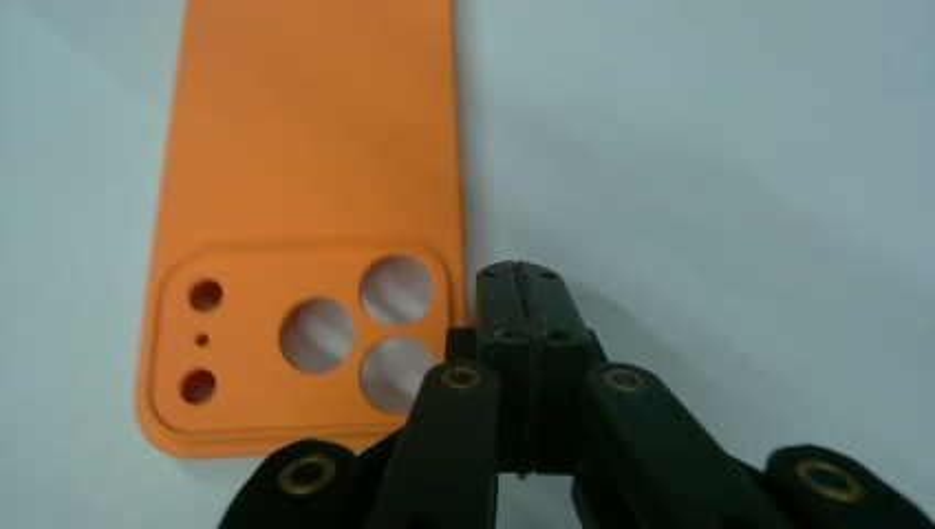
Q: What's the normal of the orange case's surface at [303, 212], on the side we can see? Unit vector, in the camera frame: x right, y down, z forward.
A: x=0.05, y=-0.29, z=-0.95
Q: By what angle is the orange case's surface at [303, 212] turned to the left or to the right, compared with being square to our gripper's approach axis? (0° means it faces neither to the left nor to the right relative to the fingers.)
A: right by 3 degrees
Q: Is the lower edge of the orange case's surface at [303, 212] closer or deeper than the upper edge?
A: closer
